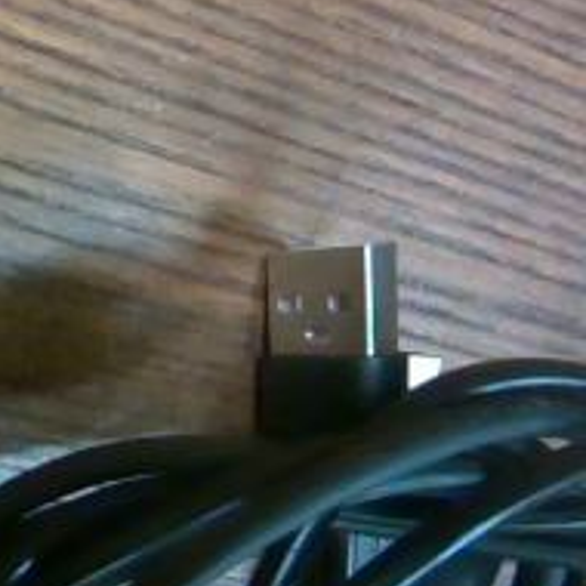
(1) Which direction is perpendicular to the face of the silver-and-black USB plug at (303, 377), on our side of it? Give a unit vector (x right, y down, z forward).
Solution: [-0.72, -0.06, -0.69]
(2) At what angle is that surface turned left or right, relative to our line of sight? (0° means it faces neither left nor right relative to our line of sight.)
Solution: 45 degrees left.
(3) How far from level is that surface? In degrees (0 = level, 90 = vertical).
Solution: 86 degrees.
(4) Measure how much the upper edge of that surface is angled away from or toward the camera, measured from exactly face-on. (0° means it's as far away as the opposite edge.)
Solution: 2 degrees away from the camera.
